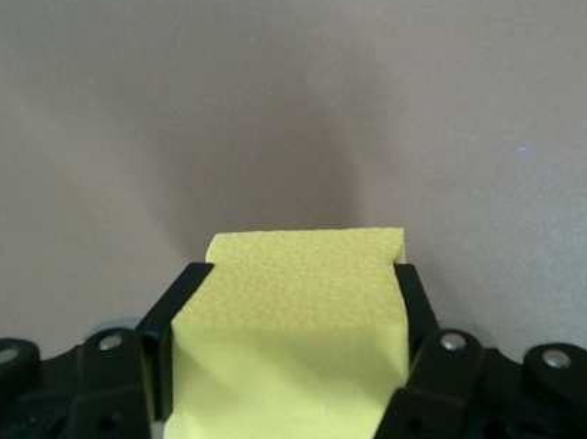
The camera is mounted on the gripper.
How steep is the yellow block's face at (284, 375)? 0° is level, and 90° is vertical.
7 deg.

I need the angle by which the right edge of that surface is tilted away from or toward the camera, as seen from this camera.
Toward by 6 deg.

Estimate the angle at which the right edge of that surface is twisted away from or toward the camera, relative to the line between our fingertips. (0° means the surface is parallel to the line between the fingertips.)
0 deg.

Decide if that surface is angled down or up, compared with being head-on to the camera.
Down.

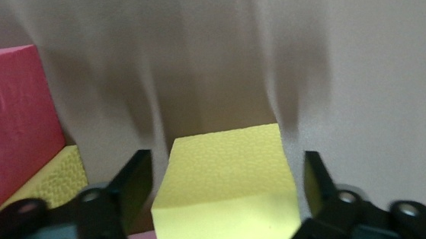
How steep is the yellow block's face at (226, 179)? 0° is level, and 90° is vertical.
90 deg.

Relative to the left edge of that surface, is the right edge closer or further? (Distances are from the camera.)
Closer.

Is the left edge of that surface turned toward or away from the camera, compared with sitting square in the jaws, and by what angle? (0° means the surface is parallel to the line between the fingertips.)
Away by 6 deg.

